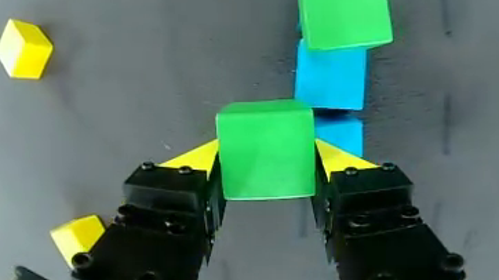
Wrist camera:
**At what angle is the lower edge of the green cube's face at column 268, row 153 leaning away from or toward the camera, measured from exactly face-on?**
21 degrees away

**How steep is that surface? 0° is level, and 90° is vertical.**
7 degrees

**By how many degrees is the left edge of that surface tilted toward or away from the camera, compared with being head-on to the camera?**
3 degrees away

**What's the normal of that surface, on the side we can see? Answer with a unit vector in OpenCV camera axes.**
(-0.10, 0.31, -0.94)

